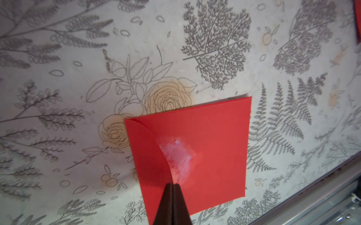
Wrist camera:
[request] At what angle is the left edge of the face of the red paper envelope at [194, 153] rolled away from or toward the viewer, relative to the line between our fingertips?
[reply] toward the viewer by 14°
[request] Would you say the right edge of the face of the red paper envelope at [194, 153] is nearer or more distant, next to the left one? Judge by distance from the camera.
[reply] more distant
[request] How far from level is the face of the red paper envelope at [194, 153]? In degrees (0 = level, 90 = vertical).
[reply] 1°
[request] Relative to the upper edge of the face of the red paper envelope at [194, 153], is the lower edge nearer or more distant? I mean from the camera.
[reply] more distant
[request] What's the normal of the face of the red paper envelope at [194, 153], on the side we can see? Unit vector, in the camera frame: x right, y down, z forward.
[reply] x=0.27, y=0.22, z=-0.94
